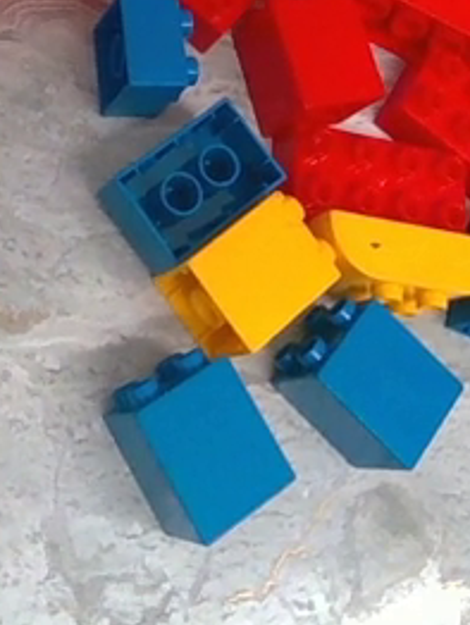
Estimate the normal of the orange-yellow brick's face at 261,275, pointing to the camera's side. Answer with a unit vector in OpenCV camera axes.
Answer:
(0.38, -0.13, -0.92)
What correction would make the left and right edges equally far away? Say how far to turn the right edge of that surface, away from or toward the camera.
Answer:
turn it 24° toward the camera
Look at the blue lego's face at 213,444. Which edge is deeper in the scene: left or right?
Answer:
right
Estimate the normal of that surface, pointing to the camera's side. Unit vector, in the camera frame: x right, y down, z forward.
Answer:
(0.36, -0.12, -0.92)
